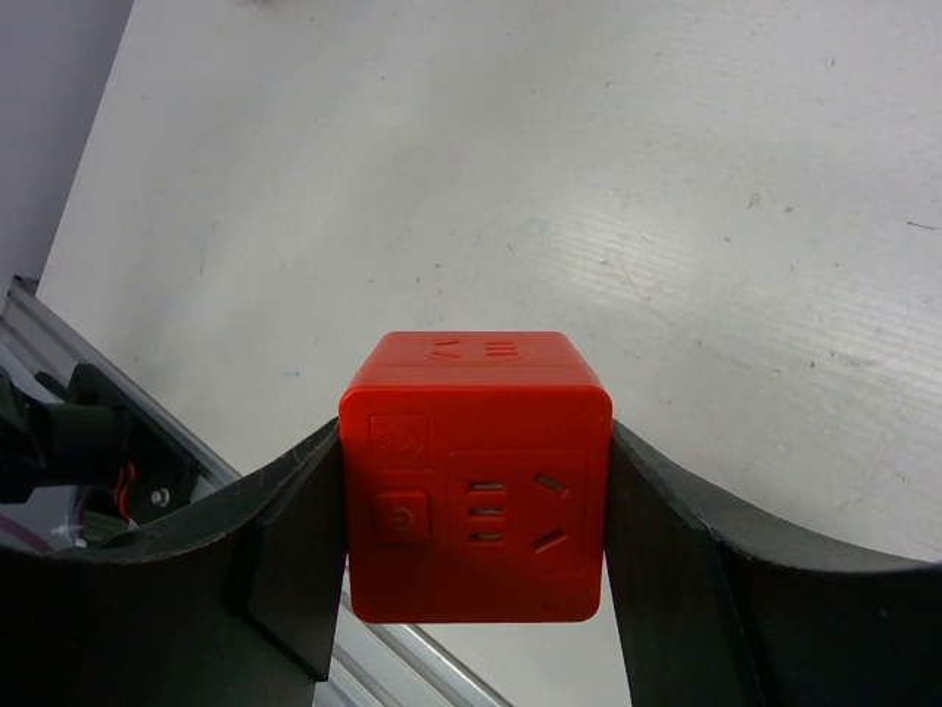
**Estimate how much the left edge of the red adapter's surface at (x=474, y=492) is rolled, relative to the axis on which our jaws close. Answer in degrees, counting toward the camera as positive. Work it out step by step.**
Normal (right, down, forward): [0.00, 0.13, -0.99]
Line between the fingertips: [1.00, 0.00, -0.02]
Result: 1

